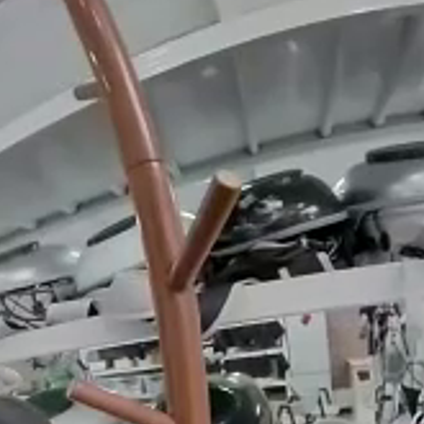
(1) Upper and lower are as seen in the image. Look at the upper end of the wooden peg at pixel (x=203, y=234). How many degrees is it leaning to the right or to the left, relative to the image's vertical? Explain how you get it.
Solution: Ends: upper (x=231, y=175); lower (x=174, y=291)
Result: 26 degrees to the right
